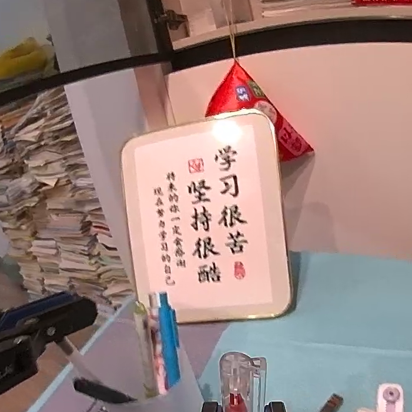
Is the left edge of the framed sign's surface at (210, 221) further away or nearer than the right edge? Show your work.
Normal (right, down, forward): (-0.29, -0.06, -0.96)
Result: Further away
